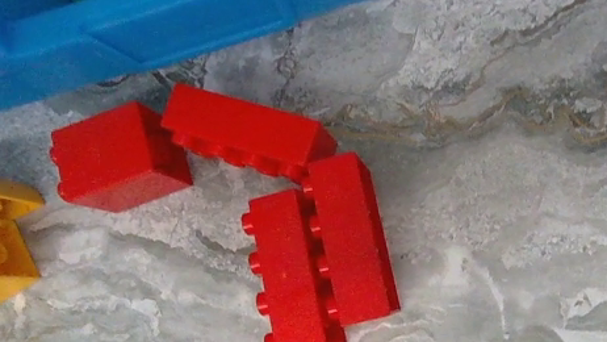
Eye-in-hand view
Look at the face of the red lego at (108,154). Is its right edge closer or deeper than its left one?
Closer.
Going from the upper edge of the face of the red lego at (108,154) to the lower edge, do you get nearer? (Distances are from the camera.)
Yes.
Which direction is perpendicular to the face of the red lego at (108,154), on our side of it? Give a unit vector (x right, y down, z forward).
(-0.29, -0.21, -0.93)
